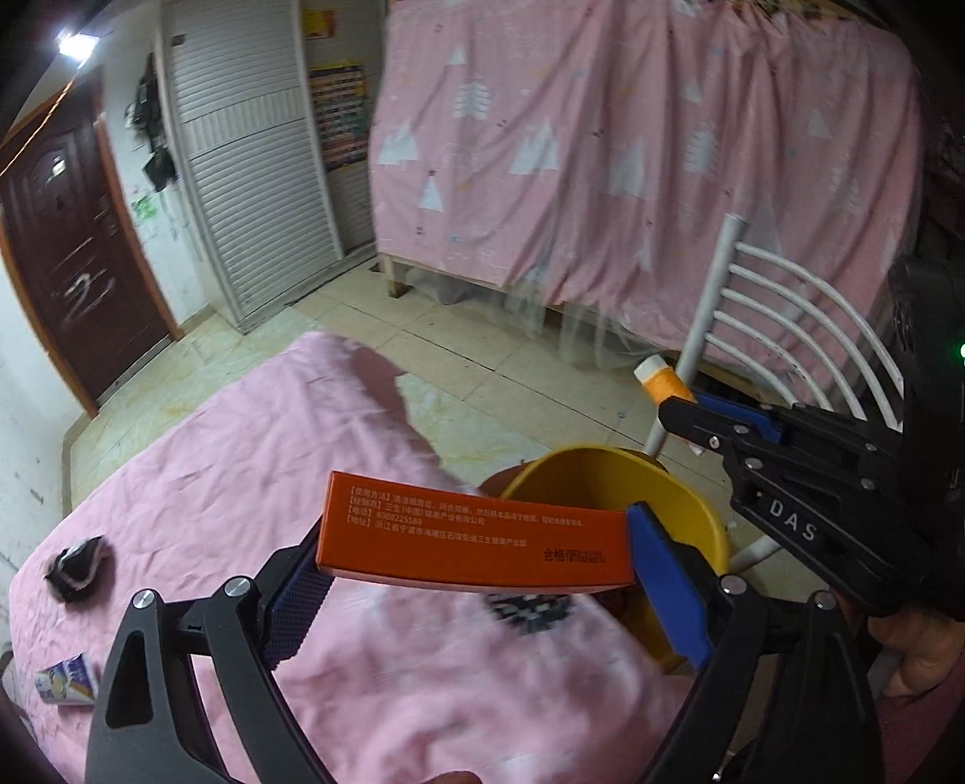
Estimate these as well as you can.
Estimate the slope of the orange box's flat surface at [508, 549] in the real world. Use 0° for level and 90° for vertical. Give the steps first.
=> Normal (right, down, forward): (0.33, -0.49, -0.81)
Up: (-0.08, -0.67, -0.74)
Result: 26 degrees
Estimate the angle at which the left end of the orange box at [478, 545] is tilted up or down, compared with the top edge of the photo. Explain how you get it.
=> Ends: left [322, 518]; right [635, 556]
Result: 7 degrees up
